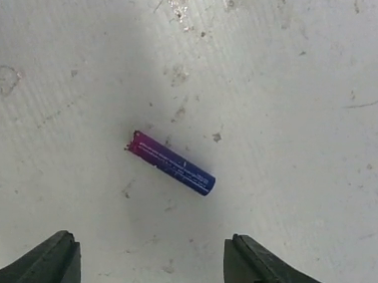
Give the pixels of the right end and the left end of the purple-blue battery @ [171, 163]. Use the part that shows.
[212, 188] and [130, 138]

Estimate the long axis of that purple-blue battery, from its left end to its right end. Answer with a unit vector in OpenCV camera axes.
x=0.82, y=0.53, z=0.22

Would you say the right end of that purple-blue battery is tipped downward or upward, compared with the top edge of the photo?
down

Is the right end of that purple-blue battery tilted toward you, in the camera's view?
no

